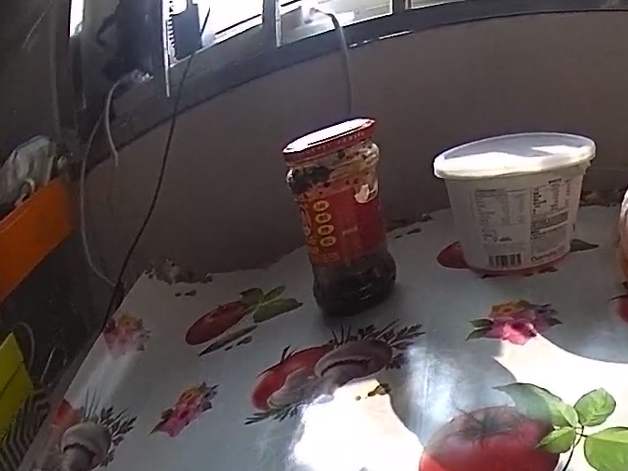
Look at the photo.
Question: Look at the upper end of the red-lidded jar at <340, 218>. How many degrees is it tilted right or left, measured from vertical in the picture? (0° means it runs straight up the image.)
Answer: Left by 10 degrees

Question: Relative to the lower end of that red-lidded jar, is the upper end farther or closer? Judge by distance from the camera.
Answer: Closer

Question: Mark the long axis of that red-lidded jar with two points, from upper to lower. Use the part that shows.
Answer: <327, 125> and <360, 311>

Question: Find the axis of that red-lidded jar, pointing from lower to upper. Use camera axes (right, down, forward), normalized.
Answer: (-0.28, -0.92, -0.26)

